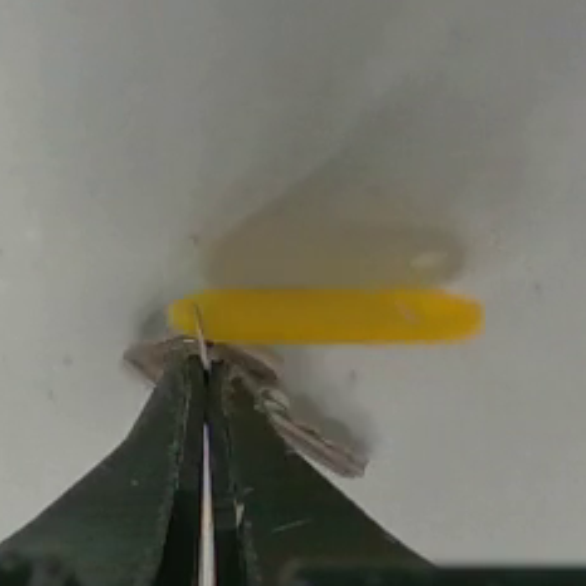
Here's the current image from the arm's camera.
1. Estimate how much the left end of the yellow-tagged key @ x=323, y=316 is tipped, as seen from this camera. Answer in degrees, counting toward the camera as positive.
9
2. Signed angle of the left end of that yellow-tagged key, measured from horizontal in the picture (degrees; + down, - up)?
0
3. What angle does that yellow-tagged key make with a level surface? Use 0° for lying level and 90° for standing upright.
1 deg.
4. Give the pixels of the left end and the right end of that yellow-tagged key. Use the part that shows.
x=169, y=317 and x=481, y=315
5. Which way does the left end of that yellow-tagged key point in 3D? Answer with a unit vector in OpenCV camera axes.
(-0.99, 0.00, -0.12)
